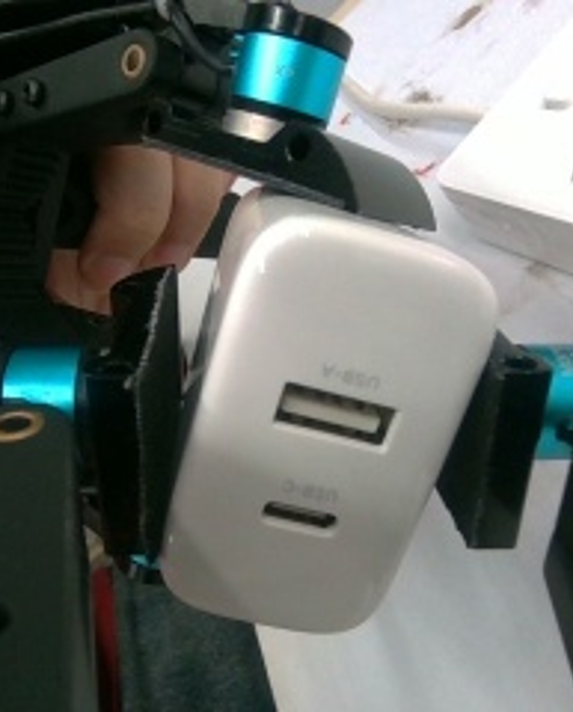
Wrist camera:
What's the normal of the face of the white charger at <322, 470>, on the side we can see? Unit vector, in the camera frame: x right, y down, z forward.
(0.06, 0.27, -0.96)

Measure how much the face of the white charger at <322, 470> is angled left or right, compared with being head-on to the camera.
7 degrees right

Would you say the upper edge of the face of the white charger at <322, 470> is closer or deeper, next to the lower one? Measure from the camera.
Closer

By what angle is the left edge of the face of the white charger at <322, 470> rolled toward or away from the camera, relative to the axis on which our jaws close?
1 degree away

